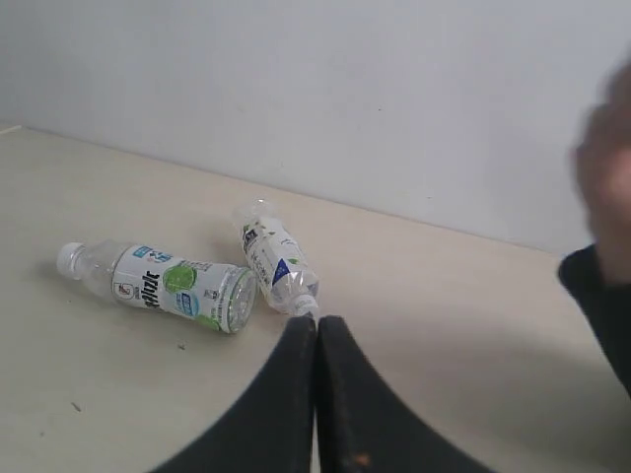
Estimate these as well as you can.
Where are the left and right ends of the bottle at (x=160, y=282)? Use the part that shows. (x=58, y=253) and (x=251, y=308)
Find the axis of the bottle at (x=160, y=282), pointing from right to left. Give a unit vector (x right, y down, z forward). (-0.94, -0.22, 0.27)
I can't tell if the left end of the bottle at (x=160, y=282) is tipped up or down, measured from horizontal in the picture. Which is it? up
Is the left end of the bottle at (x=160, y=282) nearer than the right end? no
